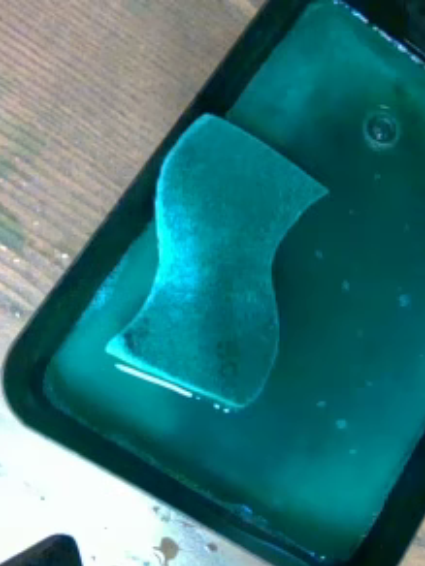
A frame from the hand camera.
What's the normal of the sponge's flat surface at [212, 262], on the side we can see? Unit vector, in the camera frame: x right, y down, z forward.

(0.14, -0.10, -0.99)

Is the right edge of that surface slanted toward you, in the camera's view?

No

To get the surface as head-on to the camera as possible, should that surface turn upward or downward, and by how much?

Turn it downward by 7 degrees

